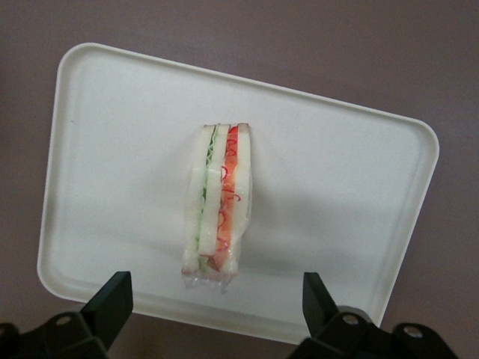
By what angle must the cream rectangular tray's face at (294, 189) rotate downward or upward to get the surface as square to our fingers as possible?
0°
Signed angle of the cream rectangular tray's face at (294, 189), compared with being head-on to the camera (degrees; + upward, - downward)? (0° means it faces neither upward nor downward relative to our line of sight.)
-11
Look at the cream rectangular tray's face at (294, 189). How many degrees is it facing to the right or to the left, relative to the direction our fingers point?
0°
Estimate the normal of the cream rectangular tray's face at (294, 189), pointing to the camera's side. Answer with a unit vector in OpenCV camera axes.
(0.00, 0.16, -0.99)
